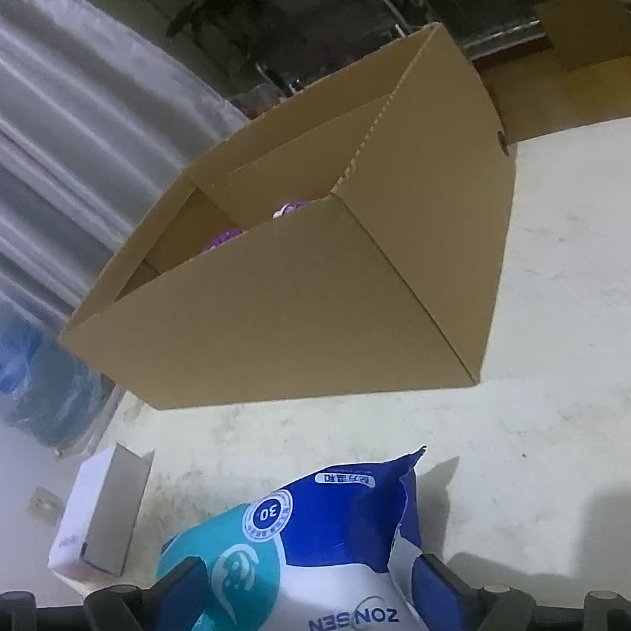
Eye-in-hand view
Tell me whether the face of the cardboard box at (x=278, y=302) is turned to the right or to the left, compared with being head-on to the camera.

To the left

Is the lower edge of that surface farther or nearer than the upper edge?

Farther

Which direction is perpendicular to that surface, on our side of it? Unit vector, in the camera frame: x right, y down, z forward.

[-0.35, 0.74, -0.57]

